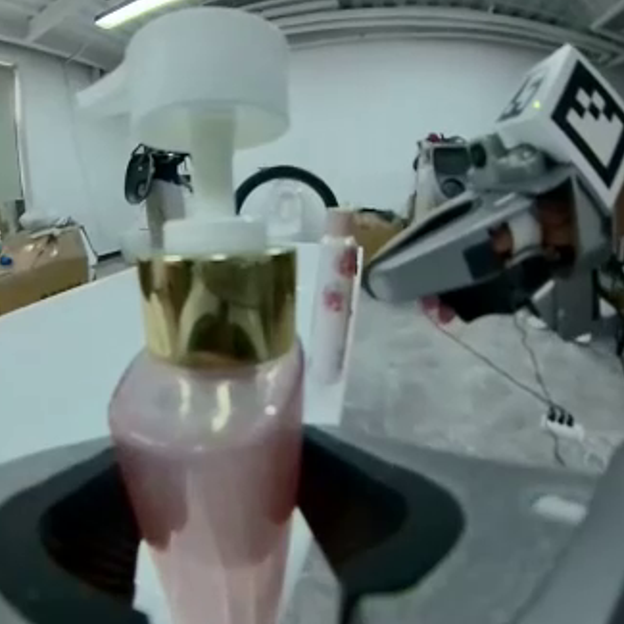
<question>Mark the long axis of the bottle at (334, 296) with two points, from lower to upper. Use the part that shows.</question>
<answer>(324, 384) and (340, 208)</answer>
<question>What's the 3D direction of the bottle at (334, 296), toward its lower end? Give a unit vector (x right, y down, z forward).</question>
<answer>x=-0.08, y=0.94, z=0.33</answer>
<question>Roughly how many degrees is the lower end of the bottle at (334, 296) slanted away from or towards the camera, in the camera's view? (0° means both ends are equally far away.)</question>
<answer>17° away</answer>
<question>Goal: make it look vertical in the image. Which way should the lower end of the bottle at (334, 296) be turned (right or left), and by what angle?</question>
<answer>turn it 5° right</answer>
